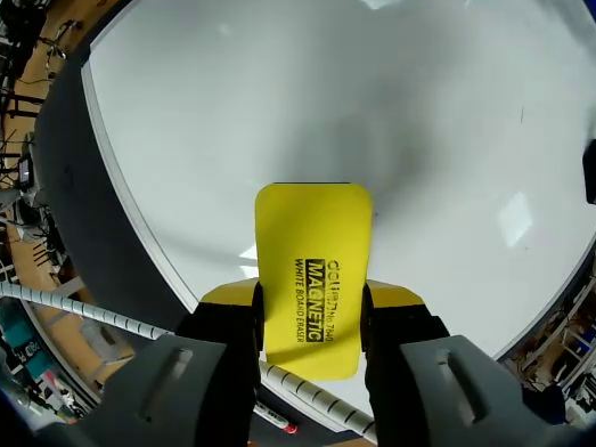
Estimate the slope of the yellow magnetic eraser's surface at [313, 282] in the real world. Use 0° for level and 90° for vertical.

5 deg

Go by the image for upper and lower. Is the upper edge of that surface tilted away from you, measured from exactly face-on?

No

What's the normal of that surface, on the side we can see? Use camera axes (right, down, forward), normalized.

(-0.05, 0.17, -0.98)

